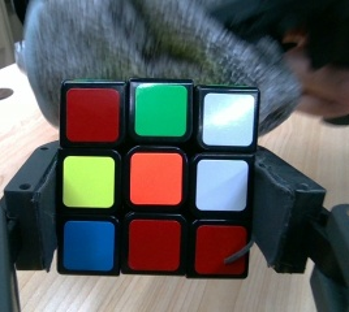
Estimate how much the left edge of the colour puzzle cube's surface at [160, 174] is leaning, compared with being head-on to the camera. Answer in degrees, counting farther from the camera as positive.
-4
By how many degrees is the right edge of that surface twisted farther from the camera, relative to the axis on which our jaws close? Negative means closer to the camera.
-4
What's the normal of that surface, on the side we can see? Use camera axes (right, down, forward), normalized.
[0.12, 0.06, -0.99]
